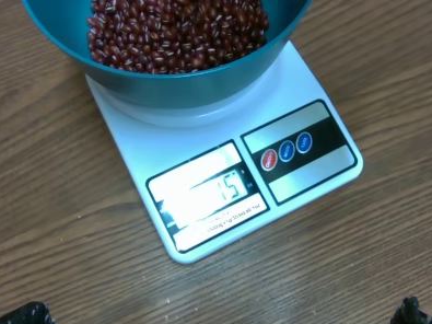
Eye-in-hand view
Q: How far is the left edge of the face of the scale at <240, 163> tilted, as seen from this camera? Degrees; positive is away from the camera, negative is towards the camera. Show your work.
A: Normal (right, down, forward): [0.03, -0.29, -0.96]
Result: -5
